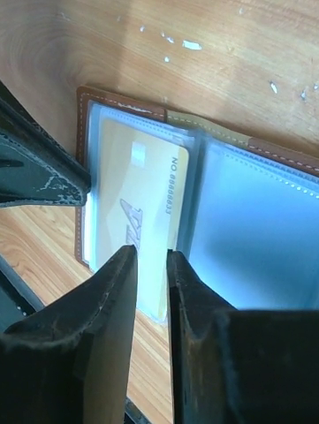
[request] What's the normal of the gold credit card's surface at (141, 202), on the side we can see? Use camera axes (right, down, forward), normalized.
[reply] [-0.69, 0.25, -0.68]
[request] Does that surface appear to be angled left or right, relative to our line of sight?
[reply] left
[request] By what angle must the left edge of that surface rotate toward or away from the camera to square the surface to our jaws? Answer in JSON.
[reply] {"turn": "toward", "degrees": 42}
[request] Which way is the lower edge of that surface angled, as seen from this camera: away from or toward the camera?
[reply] away
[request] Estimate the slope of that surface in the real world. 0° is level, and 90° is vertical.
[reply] 3 deg
